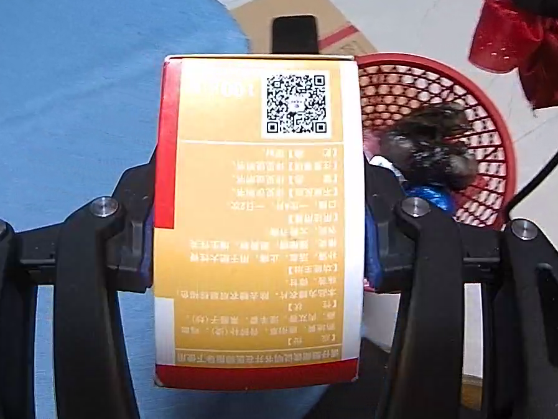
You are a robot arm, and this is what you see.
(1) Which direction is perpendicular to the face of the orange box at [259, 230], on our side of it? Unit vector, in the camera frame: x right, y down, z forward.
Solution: x=0.13, y=0.04, z=-0.99
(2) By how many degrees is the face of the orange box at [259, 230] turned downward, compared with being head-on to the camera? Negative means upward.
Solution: 6
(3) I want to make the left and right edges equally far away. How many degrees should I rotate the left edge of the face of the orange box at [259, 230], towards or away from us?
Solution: Turn it away from us by 4°
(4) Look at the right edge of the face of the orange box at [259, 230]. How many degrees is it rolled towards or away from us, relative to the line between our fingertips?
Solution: Away by 3°
